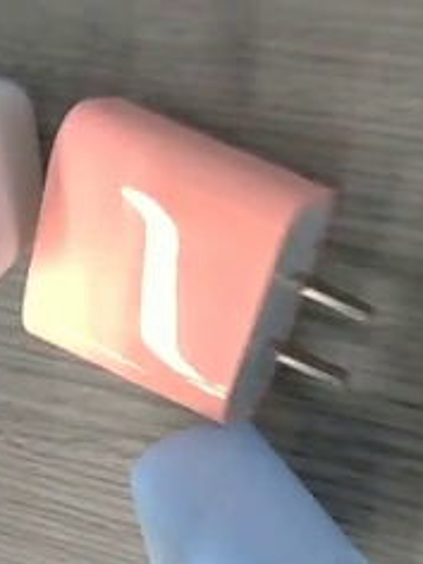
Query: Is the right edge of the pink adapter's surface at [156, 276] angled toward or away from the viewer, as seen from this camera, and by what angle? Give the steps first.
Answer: Normal (right, down, forward): [-0.36, 0.21, -0.91]
Result: Toward by 25 deg.
